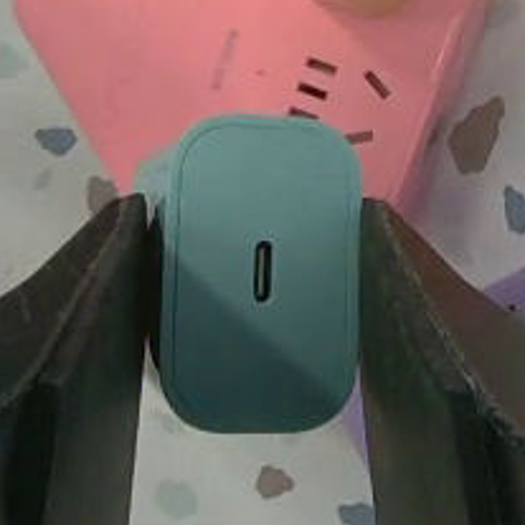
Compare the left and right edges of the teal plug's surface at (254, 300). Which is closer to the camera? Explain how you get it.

Normal (right, down, forward): x=0.17, y=-0.01, z=-0.98
Result: the left edge

